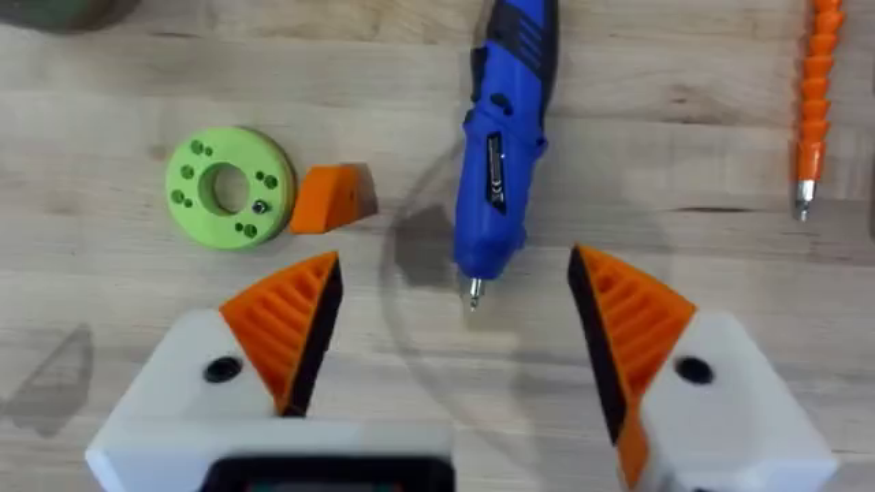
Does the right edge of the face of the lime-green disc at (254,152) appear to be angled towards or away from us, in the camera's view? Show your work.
Normal (right, down, forward): [-0.07, 0.14, -0.99]
Result: towards us
